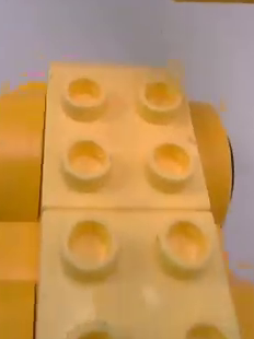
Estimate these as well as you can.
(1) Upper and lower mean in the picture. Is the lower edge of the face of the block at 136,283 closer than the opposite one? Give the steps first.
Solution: Normal (right, down, forward): (0.15, -0.52, -0.84)
Result: Yep.
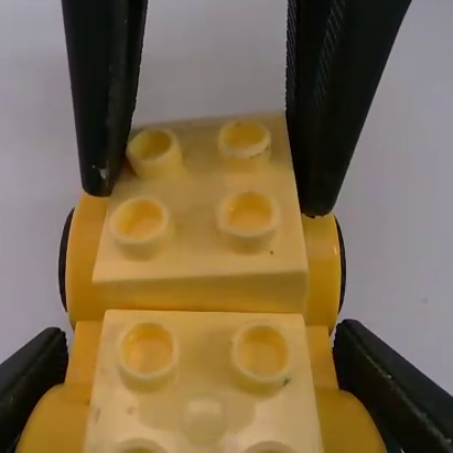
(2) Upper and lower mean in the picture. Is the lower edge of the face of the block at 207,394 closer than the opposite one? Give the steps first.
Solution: Normal (right, down, forward): (0.02, -0.57, -0.82)
Result: Yep.
